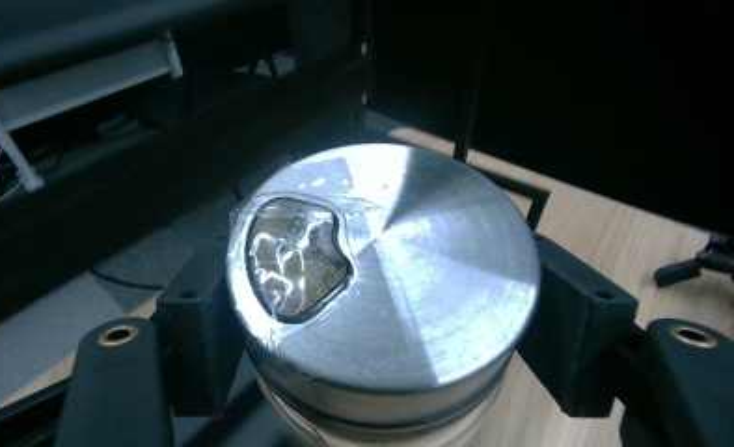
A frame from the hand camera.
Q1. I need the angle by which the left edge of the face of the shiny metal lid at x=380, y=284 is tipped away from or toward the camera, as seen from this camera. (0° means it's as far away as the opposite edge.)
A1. toward by 4 degrees

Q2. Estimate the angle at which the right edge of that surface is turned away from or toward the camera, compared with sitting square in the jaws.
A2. toward by 1 degree

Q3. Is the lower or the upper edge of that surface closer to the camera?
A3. lower

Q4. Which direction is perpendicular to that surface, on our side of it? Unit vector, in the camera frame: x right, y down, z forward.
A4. (0.03, -0.65, -0.76)

